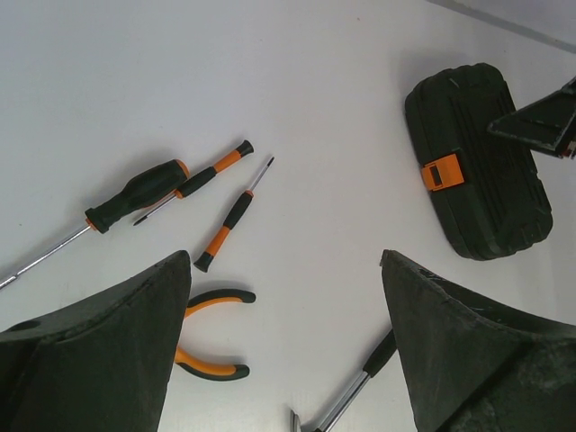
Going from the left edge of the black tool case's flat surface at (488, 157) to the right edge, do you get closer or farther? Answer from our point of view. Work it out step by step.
Normal (right, down, forward): [0.35, -0.14, -0.93]
Result: farther
